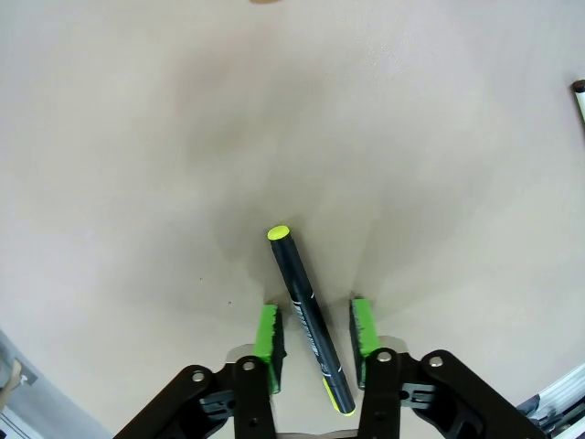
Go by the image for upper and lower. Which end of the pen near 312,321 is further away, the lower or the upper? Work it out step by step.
Ends: lower 349,415; upper 276,226
Axis, upper to lower (right, down, forward): (0.31, 0.88, 0.35)
Result: lower
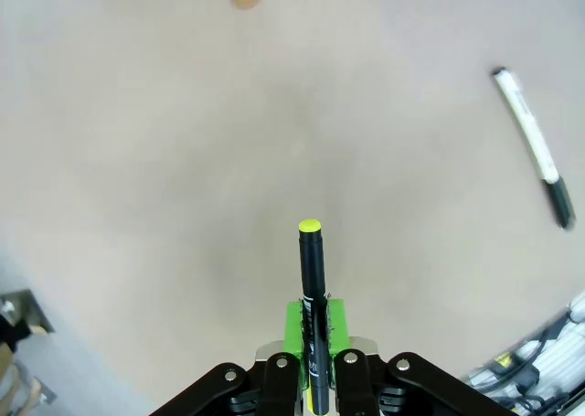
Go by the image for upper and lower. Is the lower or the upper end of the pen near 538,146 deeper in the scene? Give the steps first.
Ends: upper 497,69; lower 568,227
Axis, lower to upper (right, down, forward): (-0.66, -0.72, -0.23)
Result: lower
